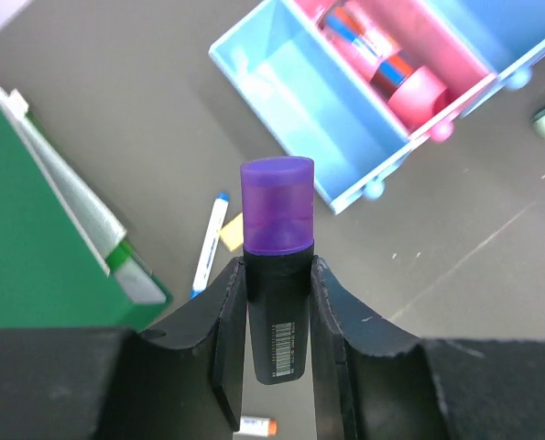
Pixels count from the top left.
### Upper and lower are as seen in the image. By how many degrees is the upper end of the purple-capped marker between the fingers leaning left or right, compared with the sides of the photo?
1 degree left

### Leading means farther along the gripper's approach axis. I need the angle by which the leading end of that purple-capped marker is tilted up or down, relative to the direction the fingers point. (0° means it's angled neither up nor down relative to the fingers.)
63 degrees up

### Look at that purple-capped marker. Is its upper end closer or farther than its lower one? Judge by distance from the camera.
Closer

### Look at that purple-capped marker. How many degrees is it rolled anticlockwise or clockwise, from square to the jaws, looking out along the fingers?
0 degrees

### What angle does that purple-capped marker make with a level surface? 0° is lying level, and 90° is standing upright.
28 degrees

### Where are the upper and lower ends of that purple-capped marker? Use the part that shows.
277,157 and 280,383

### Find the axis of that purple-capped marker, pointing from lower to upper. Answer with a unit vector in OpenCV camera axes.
[-0.02, -0.92, -0.39]

